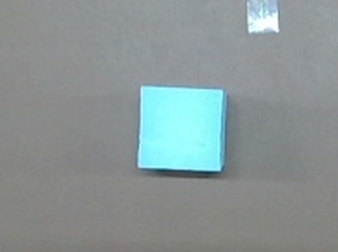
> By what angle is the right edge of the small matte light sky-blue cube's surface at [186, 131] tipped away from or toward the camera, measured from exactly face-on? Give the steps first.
Normal (right, down, forward): (-0.12, 0.00, -0.99)
Result: Toward by 6 degrees.
